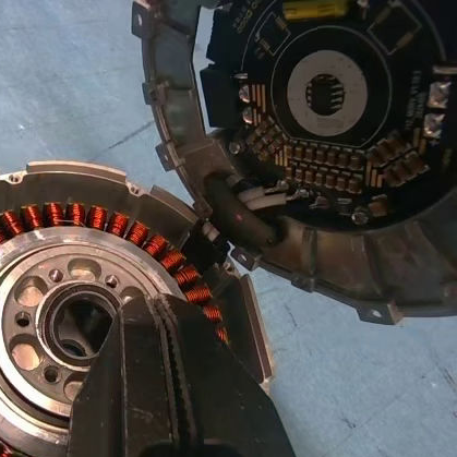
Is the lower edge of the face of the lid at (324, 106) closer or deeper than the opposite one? Deeper
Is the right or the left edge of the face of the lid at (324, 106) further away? Left
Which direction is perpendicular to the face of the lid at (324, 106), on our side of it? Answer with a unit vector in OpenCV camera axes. [-0.62, 0.42, -0.66]
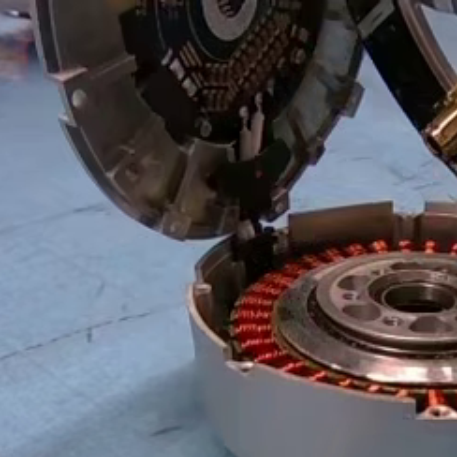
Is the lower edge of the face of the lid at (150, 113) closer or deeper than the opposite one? Deeper
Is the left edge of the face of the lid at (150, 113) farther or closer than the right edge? Closer
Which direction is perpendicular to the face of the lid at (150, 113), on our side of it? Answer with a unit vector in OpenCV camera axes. [0.82, 0.17, -0.54]
